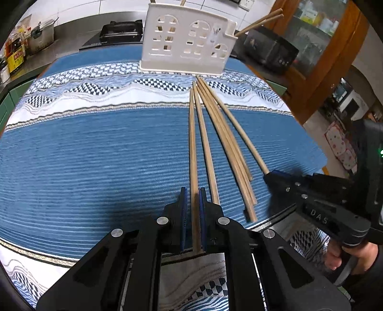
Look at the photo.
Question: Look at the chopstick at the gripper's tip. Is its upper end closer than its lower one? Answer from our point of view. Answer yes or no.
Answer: no

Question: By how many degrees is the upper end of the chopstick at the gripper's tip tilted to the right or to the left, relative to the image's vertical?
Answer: to the left by 2°

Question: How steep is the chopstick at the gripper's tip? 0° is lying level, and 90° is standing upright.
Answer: 0°

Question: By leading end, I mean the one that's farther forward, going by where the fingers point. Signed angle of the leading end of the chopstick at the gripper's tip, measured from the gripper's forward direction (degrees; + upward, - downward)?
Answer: 42

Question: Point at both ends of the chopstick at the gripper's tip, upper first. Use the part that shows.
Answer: (190, 87) and (196, 253)

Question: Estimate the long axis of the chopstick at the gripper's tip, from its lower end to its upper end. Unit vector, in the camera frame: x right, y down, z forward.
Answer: x=-0.03, y=-0.84, z=0.54

